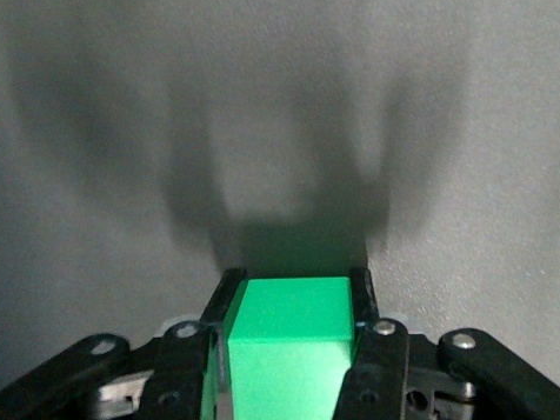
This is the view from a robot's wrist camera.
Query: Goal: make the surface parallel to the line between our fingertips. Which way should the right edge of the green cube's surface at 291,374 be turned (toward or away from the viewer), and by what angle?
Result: turn it 1° away from the viewer
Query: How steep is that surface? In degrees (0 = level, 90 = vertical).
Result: 6°
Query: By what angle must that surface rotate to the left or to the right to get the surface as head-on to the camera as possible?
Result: turn it 6° to the right
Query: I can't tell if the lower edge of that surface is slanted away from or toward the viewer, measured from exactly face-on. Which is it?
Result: away from the viewer
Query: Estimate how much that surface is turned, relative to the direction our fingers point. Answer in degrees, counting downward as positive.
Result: 6
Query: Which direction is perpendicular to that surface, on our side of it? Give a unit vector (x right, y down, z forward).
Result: x=-0.11, y=0.33, z=-0.94
